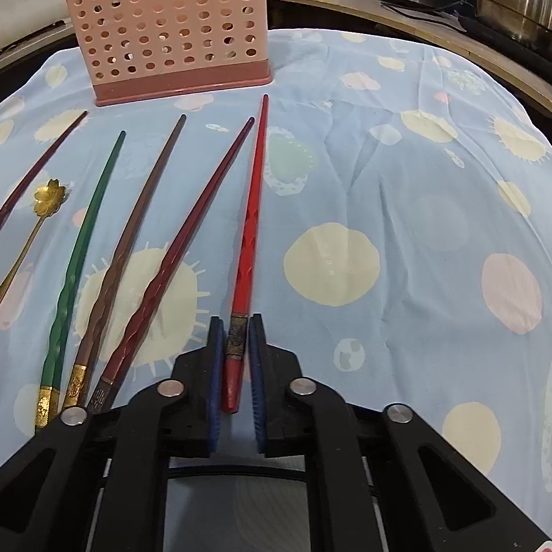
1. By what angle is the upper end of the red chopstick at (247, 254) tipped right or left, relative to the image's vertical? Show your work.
Ends: upper (265, 94); lower (227, 413)
Result: Right by 7 degrees.
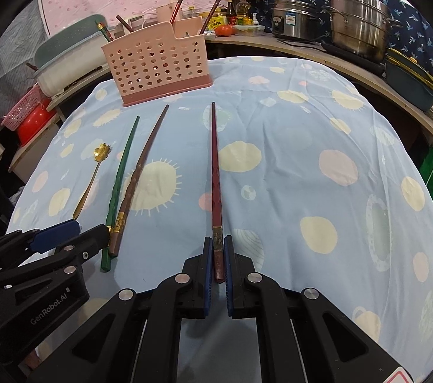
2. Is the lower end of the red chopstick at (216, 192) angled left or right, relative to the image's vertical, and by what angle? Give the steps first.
Ends: lower (219, 283); upper (213, 102)
Result: Right by 2 degrees.
